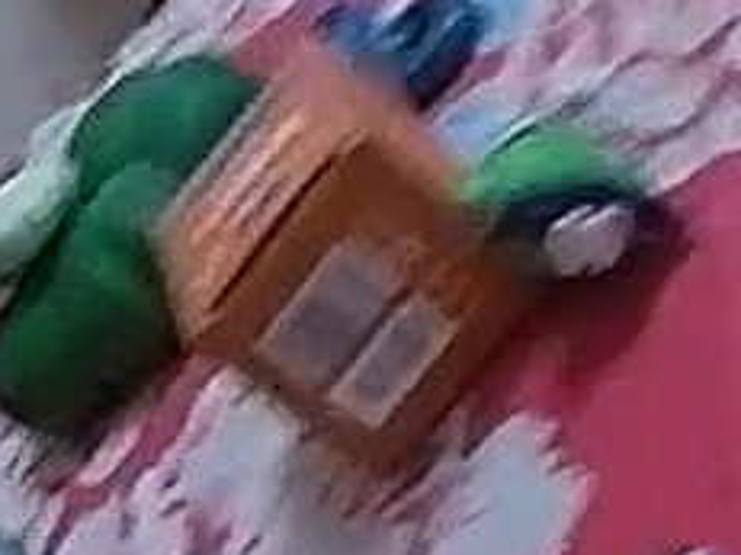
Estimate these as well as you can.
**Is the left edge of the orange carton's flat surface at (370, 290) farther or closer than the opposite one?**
closer

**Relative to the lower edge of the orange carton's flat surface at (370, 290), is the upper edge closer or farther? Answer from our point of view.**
closer

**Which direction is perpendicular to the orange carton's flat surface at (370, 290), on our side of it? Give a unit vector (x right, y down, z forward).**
[0.17, 0.40, -0.90]

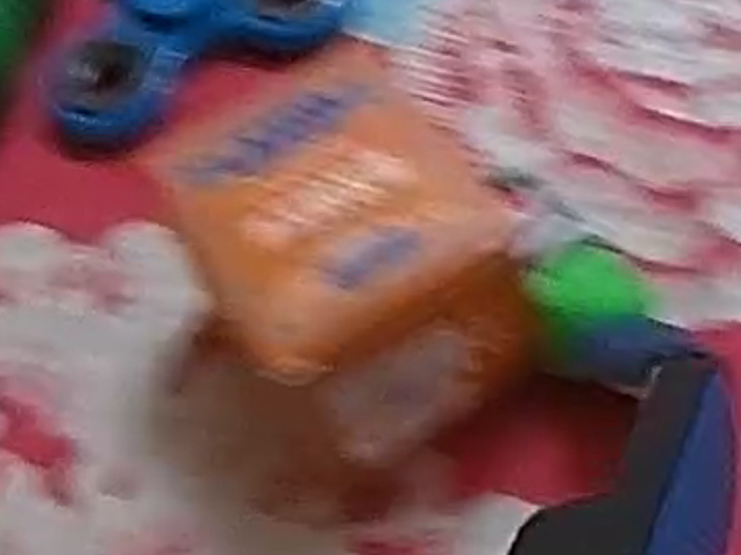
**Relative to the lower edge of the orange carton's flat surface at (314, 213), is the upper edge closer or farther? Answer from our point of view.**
farther

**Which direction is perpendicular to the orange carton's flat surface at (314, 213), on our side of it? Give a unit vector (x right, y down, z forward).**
[-0.15, -0.53, -0.84]

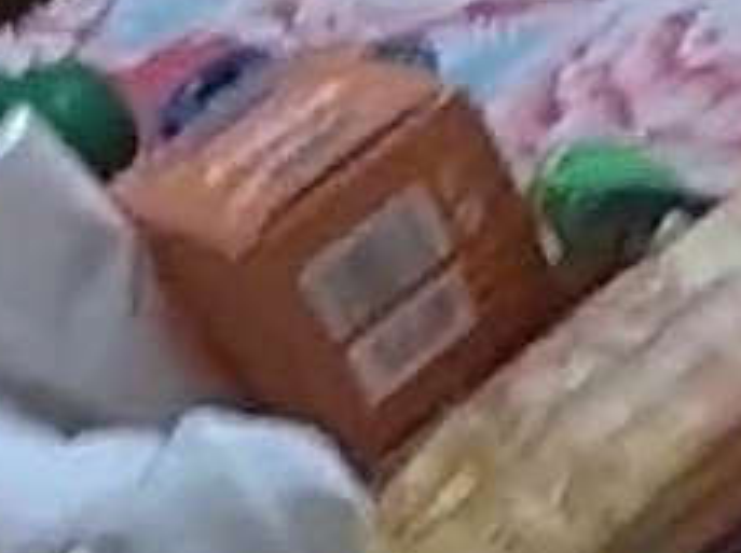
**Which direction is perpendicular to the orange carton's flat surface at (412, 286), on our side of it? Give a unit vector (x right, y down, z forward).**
[0.46, 0.22, -0.86]

